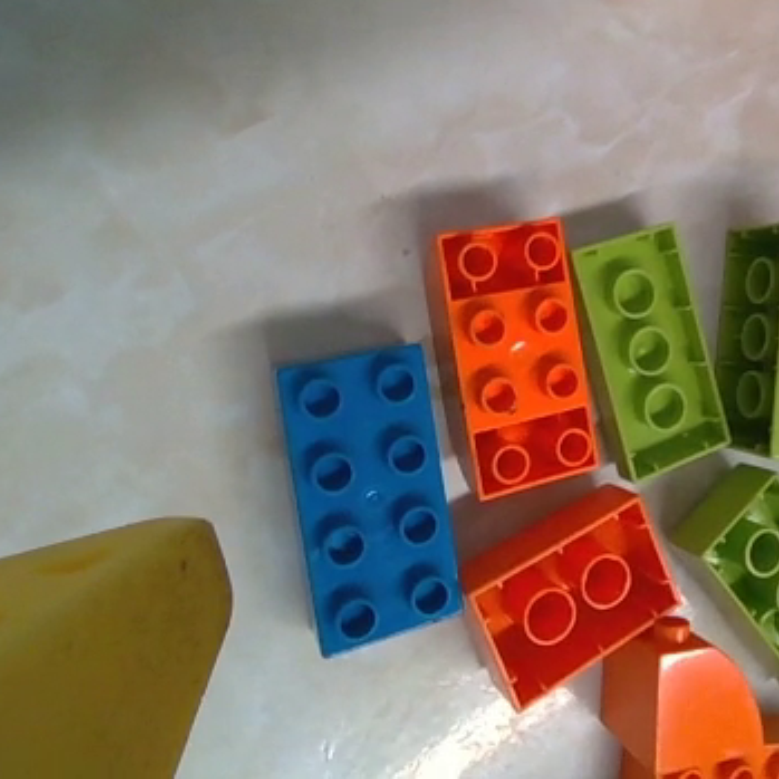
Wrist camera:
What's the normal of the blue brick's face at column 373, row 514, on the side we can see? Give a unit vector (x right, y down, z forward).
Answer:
(0.20, 0.07, -0.98)
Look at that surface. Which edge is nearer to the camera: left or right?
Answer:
left
